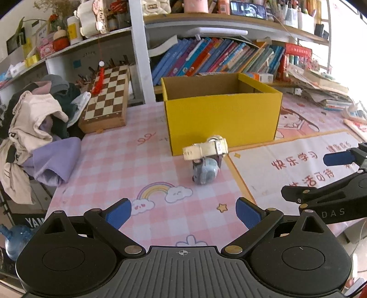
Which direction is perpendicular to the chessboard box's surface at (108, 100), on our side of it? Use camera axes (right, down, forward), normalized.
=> x=-0.01, y=-0.48, z=-0.88
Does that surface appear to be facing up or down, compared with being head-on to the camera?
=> up
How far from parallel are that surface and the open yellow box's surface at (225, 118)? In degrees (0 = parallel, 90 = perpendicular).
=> 65 degrees
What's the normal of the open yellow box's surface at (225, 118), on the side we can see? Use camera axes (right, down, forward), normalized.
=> x=0.15, y=0.58, z=-0.80
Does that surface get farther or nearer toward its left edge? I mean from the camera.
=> nearer
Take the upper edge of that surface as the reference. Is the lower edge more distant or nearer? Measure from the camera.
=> more distant
